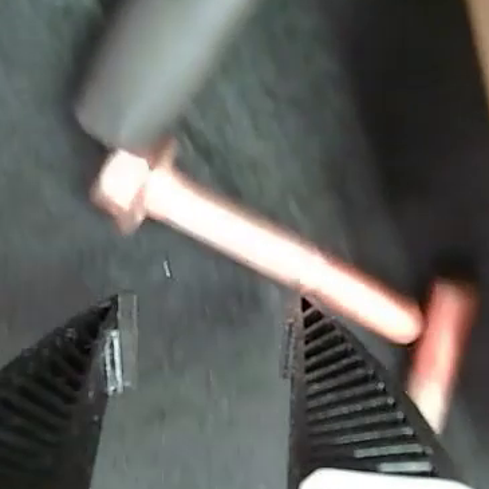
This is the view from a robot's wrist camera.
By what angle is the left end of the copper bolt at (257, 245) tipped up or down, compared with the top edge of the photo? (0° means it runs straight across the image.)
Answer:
28 deg up.
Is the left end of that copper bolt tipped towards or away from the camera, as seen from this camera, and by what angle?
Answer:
16 deg towards.
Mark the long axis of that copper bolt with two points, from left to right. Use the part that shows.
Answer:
(104, 164) and (420, 331)
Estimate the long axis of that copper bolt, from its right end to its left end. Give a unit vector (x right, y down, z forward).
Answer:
x=-0.86, y=-0.45, z=-0.24
